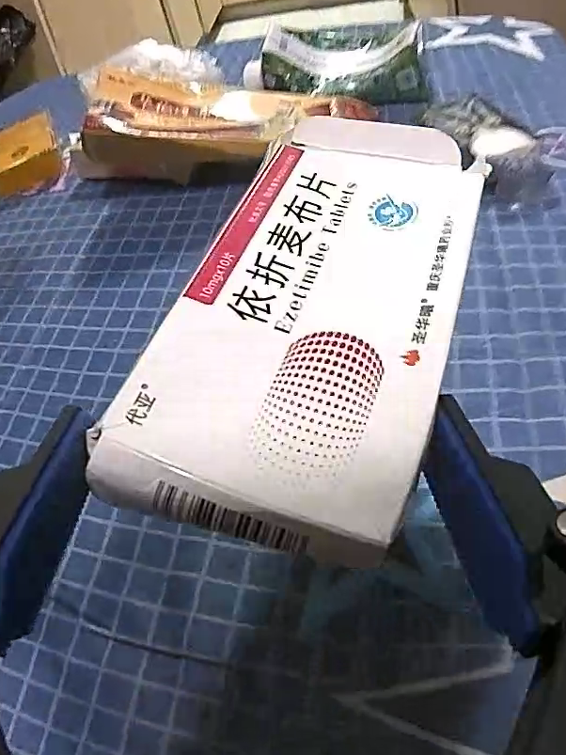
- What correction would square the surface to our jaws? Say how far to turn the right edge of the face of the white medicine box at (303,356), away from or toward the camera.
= Turn it 7 degrees away from the camera.
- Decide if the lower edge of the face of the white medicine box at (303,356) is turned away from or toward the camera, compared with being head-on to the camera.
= Toward.
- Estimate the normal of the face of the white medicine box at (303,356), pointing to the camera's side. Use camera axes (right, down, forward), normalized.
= x=-0.09, y=-0.51, z=-0.86
